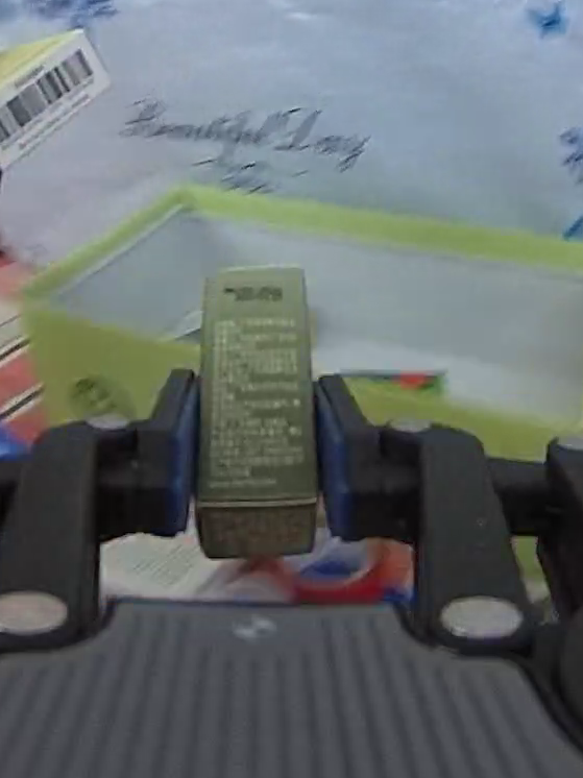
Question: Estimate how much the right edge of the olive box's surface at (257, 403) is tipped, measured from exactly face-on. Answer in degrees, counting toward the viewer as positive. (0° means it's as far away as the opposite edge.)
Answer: 7

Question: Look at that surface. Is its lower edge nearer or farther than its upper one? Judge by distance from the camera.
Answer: nearer

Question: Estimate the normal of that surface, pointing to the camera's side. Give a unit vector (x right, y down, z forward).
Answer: x=-0.07, y=-0.59, z=-0.80

